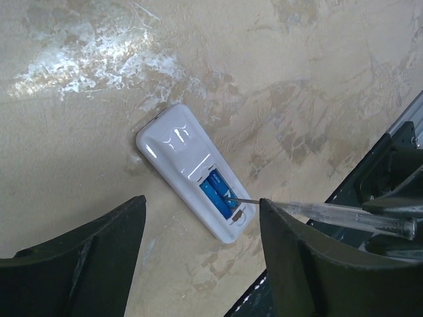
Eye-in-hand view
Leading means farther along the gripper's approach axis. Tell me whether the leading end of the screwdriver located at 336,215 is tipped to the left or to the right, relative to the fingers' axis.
left
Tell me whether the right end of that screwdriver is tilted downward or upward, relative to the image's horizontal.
down
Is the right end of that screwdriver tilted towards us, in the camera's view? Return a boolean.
true
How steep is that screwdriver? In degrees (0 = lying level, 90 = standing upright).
80 deg
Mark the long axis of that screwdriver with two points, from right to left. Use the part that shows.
416,231 and 273,203
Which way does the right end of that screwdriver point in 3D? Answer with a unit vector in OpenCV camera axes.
[0.68, 0.04, -0.73]
